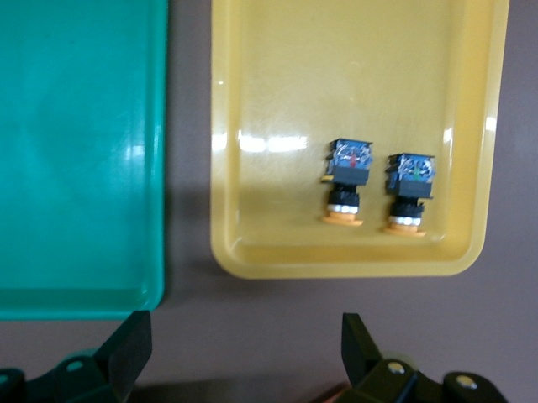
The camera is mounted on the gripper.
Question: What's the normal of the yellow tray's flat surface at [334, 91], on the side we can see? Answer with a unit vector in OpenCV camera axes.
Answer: (0.10, 0.10, -0.99)

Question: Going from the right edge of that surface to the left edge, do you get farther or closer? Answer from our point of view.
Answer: closer

